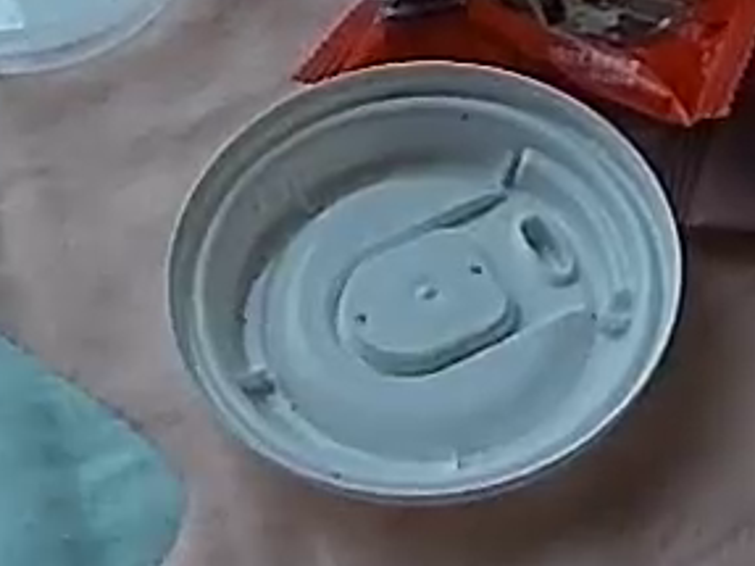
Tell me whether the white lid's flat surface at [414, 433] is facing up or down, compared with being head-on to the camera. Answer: up
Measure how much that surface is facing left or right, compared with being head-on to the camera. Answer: 7° left
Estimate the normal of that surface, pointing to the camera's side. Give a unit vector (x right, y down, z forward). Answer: (-0.13, -0.48, -0.87)
